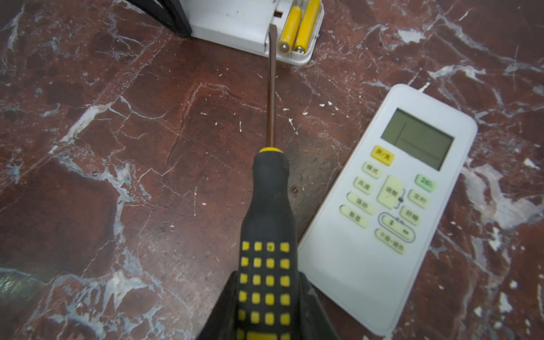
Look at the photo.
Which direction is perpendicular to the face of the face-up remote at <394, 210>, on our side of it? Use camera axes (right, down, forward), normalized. [-0.02, -0.33, -0.94]
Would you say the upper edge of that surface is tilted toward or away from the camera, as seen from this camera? away from the camera
